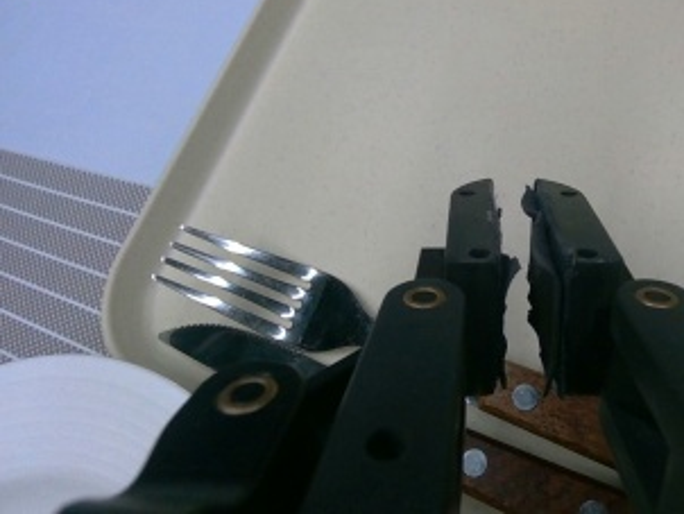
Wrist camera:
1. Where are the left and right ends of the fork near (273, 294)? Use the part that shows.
(169, 247) and (366, 336)
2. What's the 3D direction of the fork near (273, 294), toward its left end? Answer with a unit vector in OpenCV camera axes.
[-0.75, -0.30, 0.59]
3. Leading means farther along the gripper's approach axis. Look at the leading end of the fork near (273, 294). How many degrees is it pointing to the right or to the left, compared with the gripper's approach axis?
Left by 64 deg.
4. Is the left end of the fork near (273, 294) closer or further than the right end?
Further.
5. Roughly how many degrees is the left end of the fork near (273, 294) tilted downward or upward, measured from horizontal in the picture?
Up by 24 deg.
